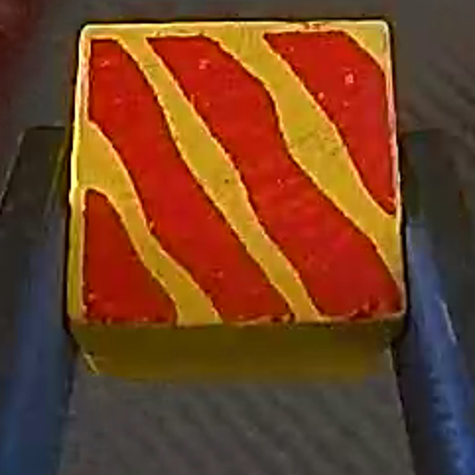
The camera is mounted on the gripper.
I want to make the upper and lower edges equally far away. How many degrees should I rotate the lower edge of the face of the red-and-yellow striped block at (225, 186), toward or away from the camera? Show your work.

Normal (right, down, forward): [0.00, -0.40, -0.92]
Result: Turn it away from the camera by 26 degrees.

